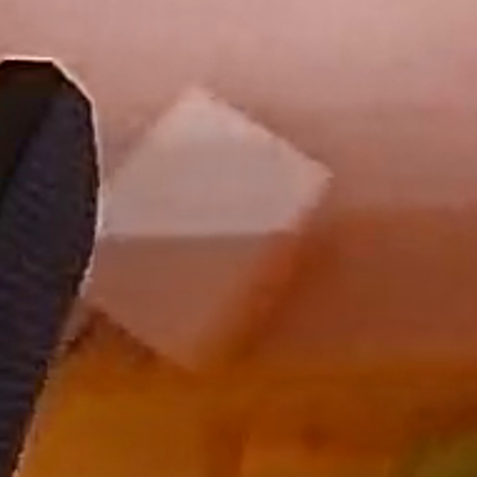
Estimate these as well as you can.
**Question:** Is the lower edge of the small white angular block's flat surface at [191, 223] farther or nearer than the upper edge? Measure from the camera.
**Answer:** Nearer.

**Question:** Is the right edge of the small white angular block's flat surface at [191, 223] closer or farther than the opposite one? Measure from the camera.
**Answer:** Closer.

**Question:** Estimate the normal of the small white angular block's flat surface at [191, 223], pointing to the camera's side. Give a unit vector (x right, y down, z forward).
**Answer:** x=-0.15, y=-0.26, z=-0.96

